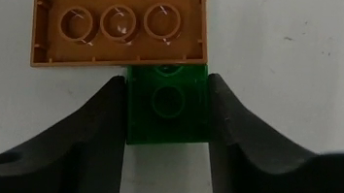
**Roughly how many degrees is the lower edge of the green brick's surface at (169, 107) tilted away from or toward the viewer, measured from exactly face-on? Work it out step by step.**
Normal (right, down, forward): x=0.10, y=-0.06, z=-0.99
Result: 2° toward the viewer

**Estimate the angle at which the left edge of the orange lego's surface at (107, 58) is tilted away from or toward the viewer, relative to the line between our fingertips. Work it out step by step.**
Normal (right, down, forward): x=0.05, y=-0.10, z=-0.99
Line between the fingertips: x=1.00, y=-0.01, z=-0.03
Result: 5° toward the viewer

